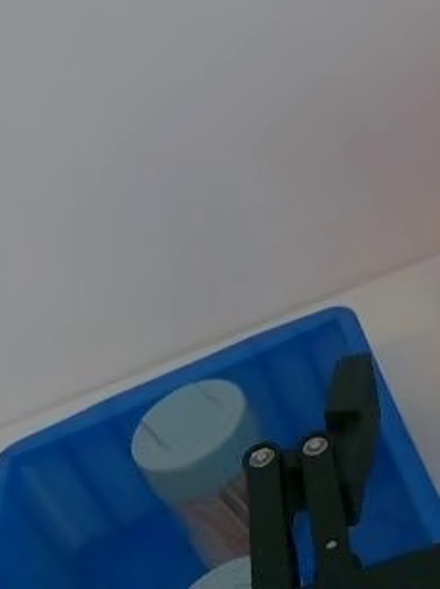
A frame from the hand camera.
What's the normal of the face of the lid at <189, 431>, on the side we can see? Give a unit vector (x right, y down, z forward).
(-0.30, -0.76, -0.57)
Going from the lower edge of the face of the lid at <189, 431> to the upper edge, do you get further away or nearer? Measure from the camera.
Further away.
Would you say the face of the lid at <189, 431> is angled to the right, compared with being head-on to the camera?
Nope.
